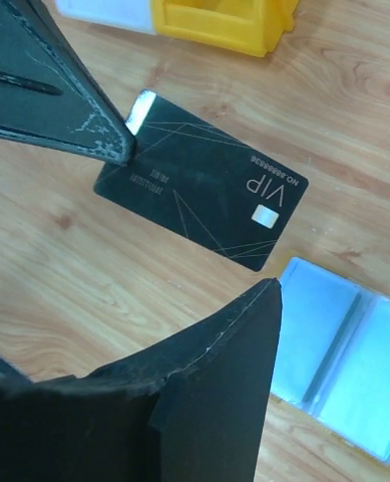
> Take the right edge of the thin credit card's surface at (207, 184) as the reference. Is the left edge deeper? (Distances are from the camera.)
yes
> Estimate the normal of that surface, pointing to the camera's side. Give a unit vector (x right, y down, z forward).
x=-0.17, y=0.18, z=-0.97
